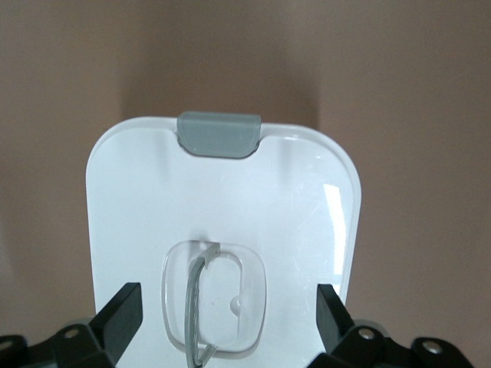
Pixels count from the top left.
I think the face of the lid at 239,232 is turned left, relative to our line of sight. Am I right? Yes.
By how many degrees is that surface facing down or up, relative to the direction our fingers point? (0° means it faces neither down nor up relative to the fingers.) Down by 12°.
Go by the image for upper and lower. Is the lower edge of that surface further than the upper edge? Yes.
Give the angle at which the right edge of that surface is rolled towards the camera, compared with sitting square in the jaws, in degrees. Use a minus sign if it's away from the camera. 6
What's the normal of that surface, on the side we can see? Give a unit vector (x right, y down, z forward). x=-0.11, y=0.28, z=-0.95
